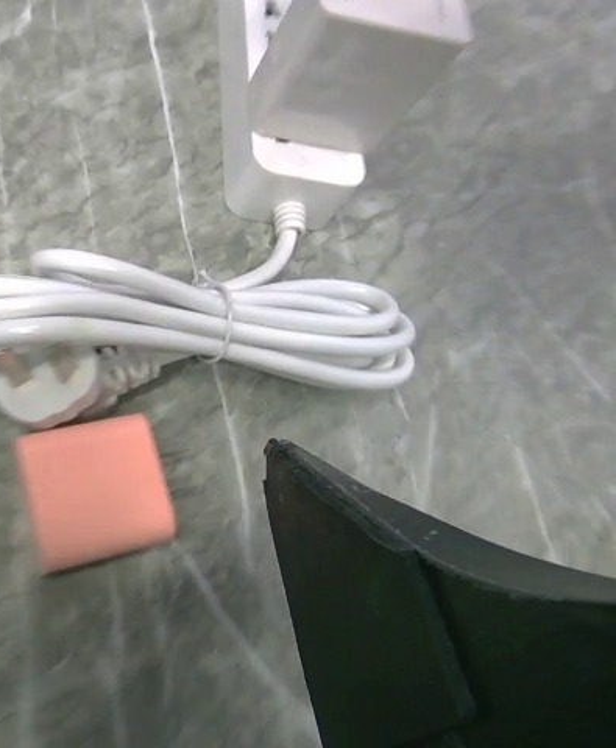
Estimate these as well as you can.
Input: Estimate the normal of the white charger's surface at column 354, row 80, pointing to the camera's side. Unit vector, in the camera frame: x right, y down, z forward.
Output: x=0.08, y=0.93, z=-0.35
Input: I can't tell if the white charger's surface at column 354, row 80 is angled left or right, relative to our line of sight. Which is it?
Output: right
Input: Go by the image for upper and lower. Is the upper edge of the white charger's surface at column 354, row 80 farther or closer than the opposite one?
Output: closer
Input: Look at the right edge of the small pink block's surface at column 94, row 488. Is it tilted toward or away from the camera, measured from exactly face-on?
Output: away from the camera
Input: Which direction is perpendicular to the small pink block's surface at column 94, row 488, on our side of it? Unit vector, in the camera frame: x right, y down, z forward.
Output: x=0.49, y=-0.29, z=-0.82
